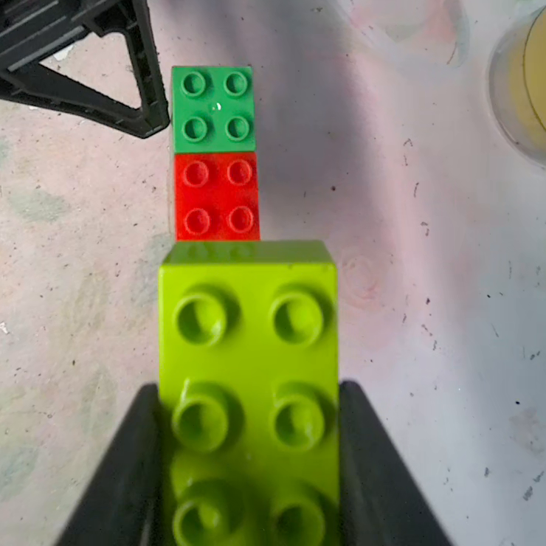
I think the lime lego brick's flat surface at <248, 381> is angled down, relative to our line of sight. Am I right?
Yes
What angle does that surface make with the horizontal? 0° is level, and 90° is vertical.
12°
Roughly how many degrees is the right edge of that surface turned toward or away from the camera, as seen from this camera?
2° away from the camera
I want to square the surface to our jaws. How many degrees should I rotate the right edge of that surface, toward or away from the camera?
Turn it 1° toward the camera
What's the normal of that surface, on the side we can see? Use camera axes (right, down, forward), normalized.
[0.08, 0.21, -0.97]
